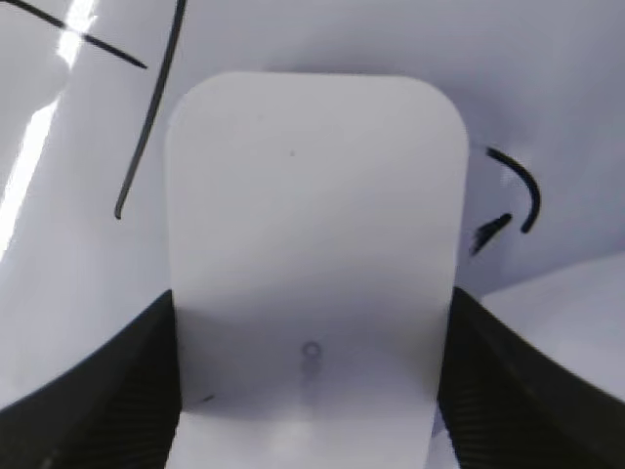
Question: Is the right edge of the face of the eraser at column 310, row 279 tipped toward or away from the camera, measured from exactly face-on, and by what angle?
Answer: 0°

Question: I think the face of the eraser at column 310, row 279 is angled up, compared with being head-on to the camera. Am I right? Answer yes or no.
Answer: no

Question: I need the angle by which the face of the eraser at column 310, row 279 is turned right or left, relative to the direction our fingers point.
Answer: 1° left

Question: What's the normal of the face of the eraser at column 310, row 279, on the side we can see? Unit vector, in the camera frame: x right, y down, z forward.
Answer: x=0.00, y=0.28, z=-0.96

